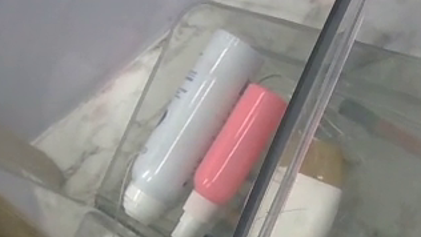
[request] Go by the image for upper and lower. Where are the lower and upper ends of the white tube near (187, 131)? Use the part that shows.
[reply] (137, 220) and (239, 39)
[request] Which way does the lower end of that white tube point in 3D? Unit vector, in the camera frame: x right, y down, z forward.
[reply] (-0.50, 0.86, -0.06)
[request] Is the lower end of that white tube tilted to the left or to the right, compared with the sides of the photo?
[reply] Left
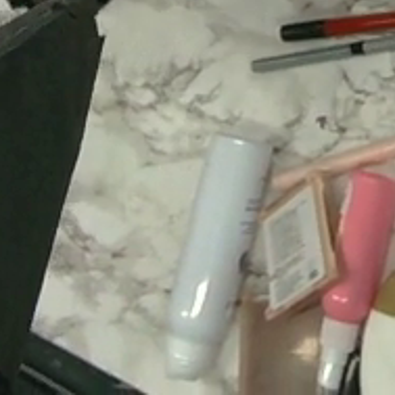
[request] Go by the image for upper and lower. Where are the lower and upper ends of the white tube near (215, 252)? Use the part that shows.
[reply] (186, 380) and (242, 137)
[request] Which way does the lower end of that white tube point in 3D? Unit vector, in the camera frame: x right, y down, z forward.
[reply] (-0.21, 0.97, 0.12)
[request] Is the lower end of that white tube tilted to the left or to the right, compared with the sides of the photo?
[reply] Left
